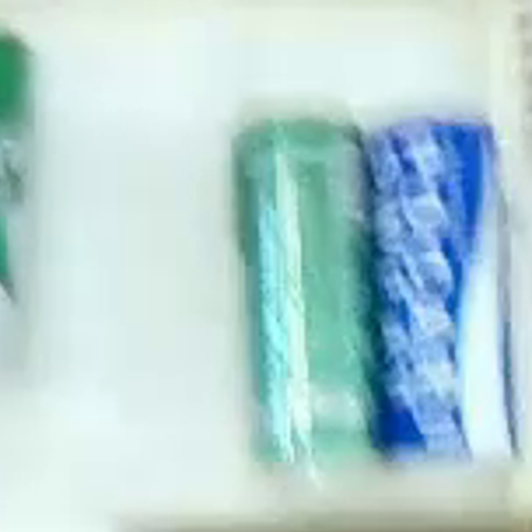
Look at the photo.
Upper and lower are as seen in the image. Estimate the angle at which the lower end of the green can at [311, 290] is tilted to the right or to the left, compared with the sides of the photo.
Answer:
right by 3 degrees
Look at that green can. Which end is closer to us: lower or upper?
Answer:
lower
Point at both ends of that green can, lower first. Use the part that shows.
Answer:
[320, 463] and [302, 117]
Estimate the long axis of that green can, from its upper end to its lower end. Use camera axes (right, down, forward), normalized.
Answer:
x=0.05, y=0.97, z=-0.25
